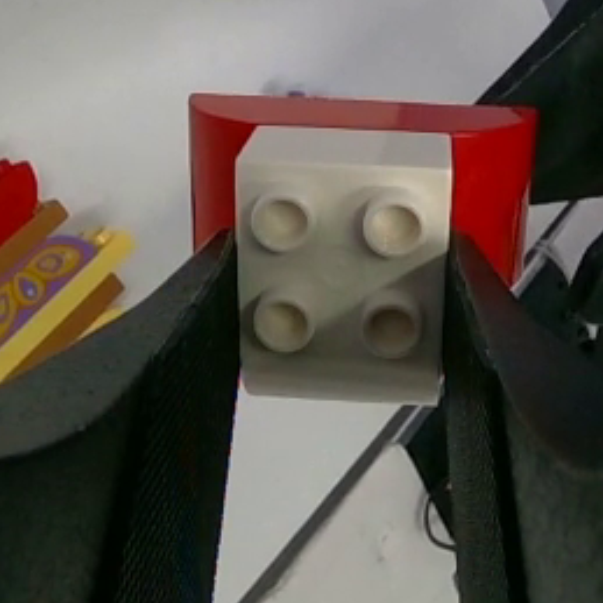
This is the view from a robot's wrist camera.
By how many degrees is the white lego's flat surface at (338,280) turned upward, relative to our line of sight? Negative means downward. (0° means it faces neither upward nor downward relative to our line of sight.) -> -26
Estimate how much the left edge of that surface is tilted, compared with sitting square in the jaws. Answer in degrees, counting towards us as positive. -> -1
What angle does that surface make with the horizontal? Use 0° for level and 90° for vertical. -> 56°
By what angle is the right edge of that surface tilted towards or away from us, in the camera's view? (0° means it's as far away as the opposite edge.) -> 5° towards us
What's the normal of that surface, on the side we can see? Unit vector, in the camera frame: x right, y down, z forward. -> x=-0.11, y=0.46, z=-0.88
